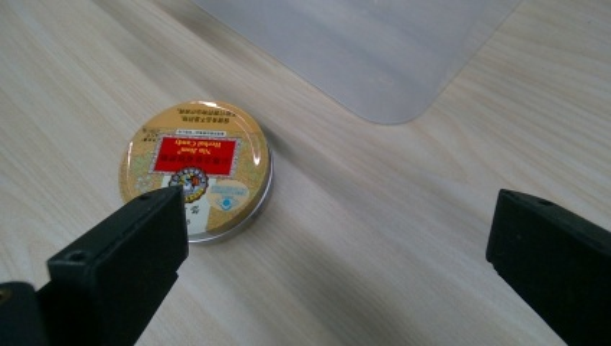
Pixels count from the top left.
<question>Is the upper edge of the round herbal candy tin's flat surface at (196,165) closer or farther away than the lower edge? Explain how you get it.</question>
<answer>Normal (right, down, forward): (-0.03, -0.40, -0.91)
Result: Farther away</answer>
